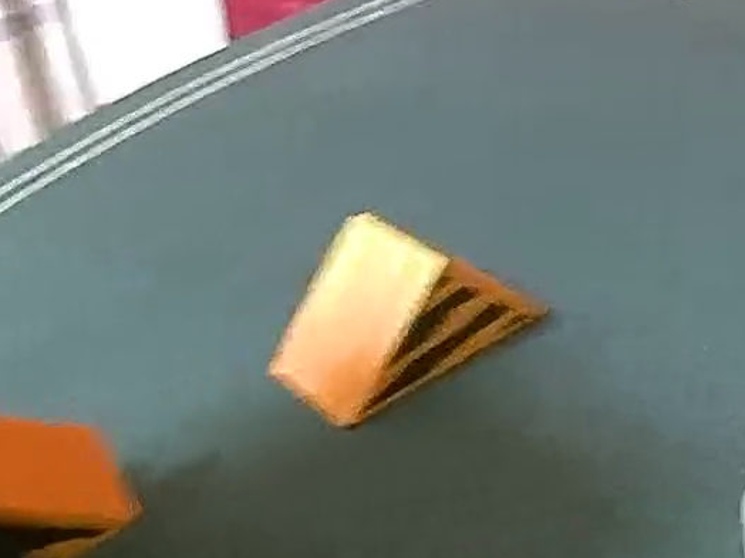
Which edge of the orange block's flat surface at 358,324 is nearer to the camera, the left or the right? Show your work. Normal (right, down, forward): x=-0.64, y=-0.26, z=-0.72
Result: right
